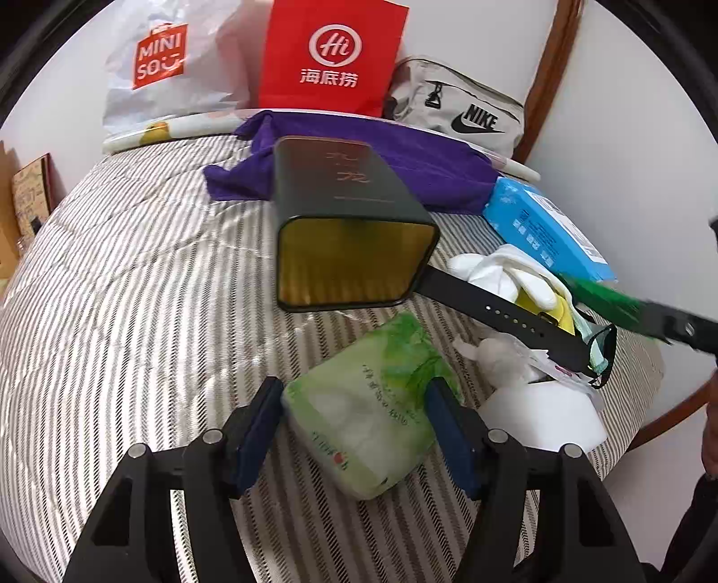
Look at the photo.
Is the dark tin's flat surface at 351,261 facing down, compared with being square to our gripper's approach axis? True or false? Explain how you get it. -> Normal (right, down, forward): [0.25, 0.74, -0.62]
Fingers: [-0.03, -0.19, 0.98]
Result: true
